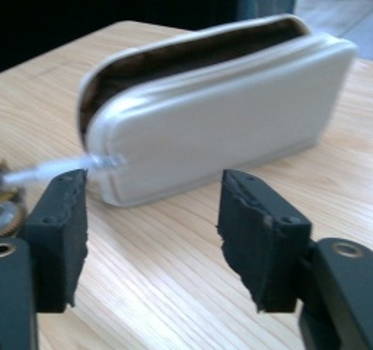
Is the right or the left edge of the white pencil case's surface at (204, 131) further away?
right
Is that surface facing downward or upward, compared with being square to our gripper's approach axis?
down
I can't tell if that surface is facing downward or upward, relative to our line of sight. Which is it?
down
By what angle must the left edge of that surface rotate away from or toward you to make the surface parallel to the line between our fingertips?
turn it away from me by 18°
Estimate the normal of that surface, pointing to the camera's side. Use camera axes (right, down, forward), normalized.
(0.43, 0.68, -0.60)
